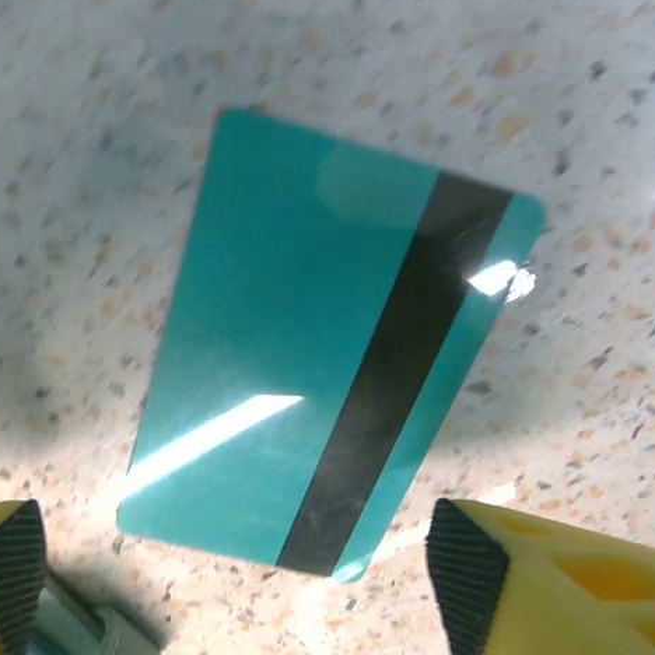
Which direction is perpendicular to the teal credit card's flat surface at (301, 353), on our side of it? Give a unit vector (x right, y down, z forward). [0.14, 0.40, -0.91]
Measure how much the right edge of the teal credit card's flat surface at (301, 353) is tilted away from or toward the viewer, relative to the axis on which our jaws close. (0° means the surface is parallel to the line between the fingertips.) toward by 1 degree
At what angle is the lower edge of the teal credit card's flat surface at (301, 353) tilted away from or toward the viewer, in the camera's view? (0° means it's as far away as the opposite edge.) away by 26 degrees
